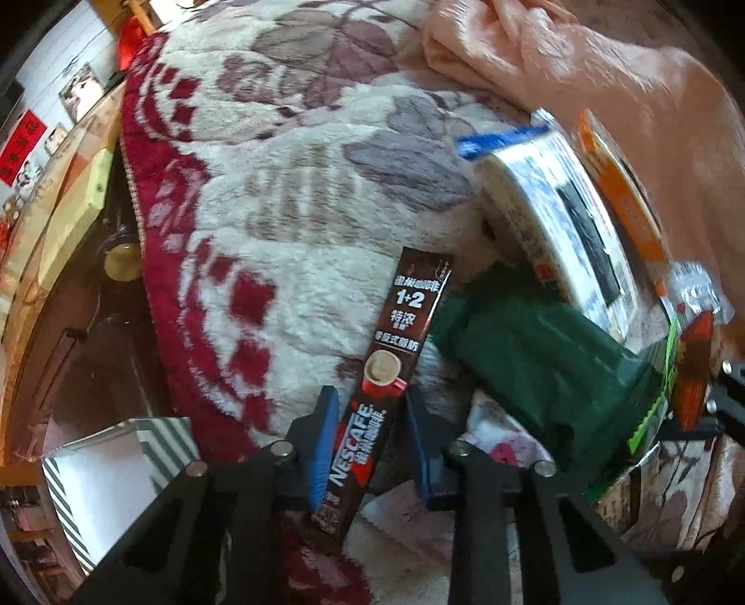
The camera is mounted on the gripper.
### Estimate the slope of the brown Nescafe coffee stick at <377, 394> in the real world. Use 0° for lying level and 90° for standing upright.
0°

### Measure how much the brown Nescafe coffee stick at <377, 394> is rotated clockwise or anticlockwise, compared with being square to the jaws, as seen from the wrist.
21° clockwise

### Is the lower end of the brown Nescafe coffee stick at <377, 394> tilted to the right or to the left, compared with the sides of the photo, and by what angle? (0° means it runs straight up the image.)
19° to the left

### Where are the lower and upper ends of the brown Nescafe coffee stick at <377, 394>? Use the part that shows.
<323, 538> and <425, 246>

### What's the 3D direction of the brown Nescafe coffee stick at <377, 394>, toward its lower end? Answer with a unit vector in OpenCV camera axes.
x=-0.32, y=0.92, z=-0.23

